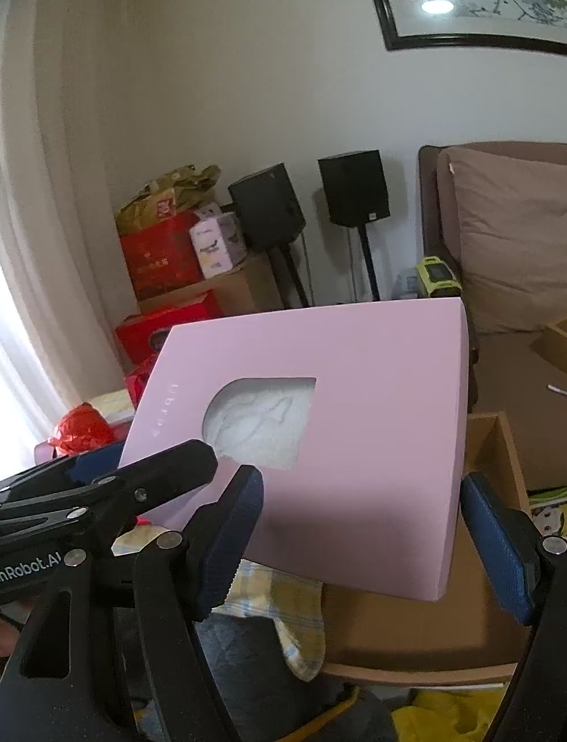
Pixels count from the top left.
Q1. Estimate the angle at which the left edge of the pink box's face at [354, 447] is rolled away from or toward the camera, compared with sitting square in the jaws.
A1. Away by 15 degrees.

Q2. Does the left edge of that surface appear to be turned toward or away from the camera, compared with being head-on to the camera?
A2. Away.

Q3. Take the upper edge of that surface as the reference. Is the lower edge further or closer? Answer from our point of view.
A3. Closer.

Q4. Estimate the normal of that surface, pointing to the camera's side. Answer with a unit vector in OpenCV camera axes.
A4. [-0.43, -0.47, -0.77]

